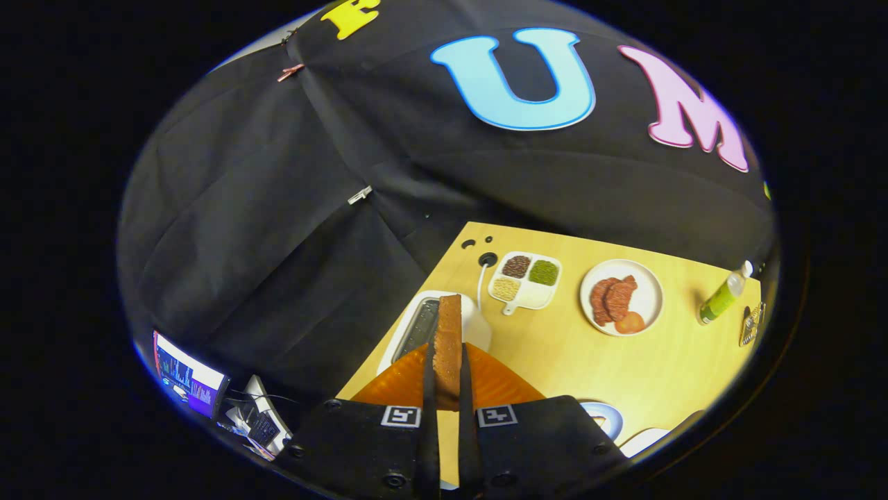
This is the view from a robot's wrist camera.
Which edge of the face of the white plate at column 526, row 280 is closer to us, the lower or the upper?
The lower edge
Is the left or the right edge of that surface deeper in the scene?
The left edge
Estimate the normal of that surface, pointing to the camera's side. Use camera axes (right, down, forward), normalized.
(-0.40, -0.63, -0.66)
